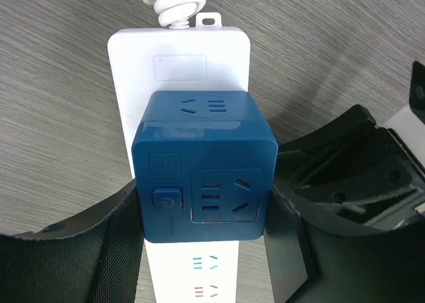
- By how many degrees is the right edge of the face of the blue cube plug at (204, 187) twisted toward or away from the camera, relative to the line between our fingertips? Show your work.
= Normal (right, down, forward): (0.08, 0.50, -0.86)
Line between the fingertips: (1.00, 0.00, 0.01)
Result: Away by 4 degrees
